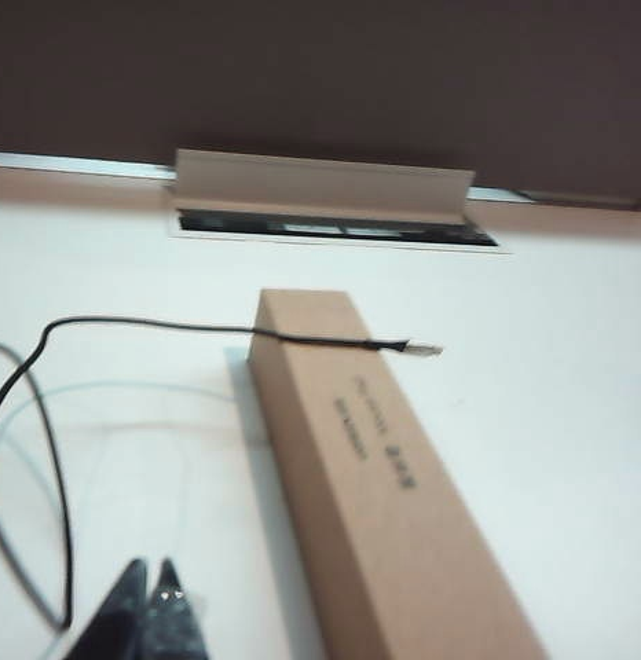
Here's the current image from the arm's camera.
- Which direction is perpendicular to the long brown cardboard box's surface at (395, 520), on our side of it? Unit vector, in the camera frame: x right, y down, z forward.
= (0.20, -0.81, -0.54)
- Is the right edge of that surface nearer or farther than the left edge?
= Farther.
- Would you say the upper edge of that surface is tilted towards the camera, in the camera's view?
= No.
